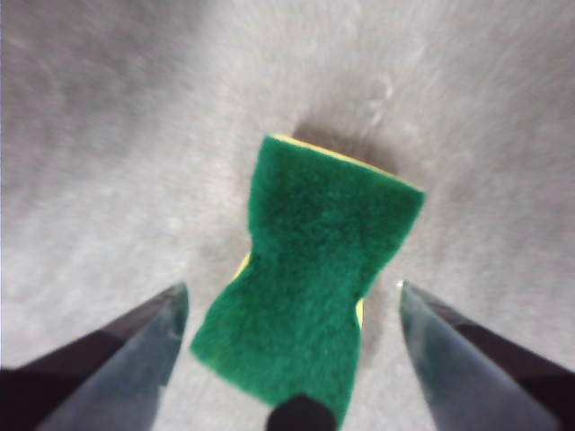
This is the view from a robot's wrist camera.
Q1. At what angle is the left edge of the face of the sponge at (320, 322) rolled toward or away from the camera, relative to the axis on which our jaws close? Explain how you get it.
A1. Normal (right, down, forward): [-0.05, 0.04, -1.00]
Line between the fingertips: [1.00, 0.01, -0.01]
Result: away by 2 deg

